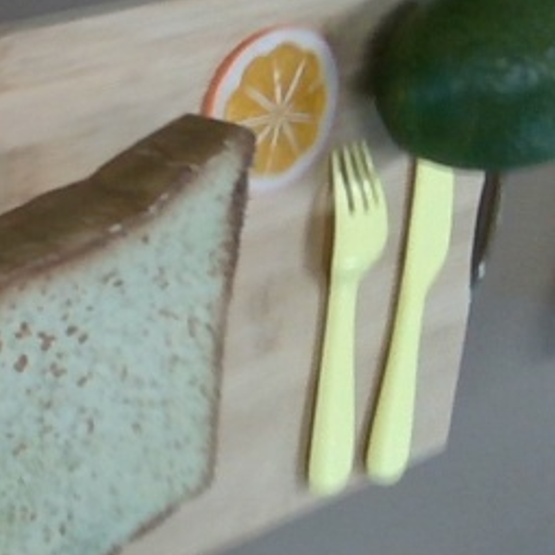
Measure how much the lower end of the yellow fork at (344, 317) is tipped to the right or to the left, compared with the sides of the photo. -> Left by 7 deg.
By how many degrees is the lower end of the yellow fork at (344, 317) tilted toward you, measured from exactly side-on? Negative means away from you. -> -33
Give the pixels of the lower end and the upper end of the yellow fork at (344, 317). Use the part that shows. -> (323, 494) and (363, 142)
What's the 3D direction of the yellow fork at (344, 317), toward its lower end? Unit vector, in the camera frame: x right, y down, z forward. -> (-0.07, 0.87, 0.50)
